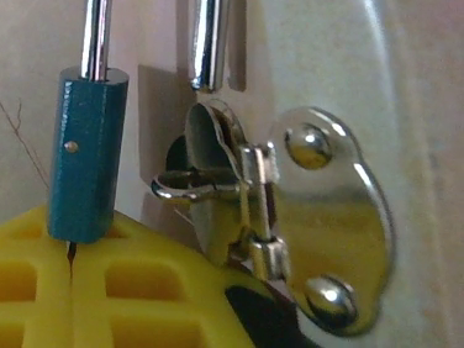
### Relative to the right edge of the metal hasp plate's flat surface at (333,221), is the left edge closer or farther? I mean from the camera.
farther

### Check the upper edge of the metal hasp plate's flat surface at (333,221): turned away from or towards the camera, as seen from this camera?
towards

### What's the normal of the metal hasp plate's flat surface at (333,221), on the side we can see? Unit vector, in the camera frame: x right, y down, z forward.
[-0.67, 0.17, -0.72]

